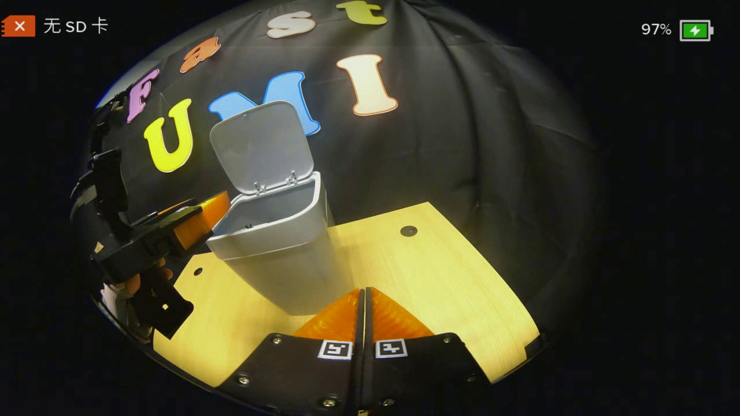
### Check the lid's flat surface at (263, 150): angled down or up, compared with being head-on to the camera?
Down.

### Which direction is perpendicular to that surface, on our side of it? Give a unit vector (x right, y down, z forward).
[0.29, 0.56, -0.78]

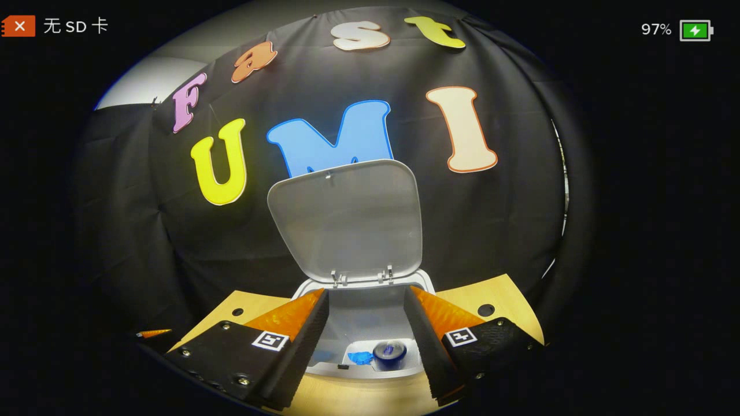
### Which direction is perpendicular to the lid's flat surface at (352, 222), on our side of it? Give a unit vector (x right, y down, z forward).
[0.01, 0.41, -0.91]

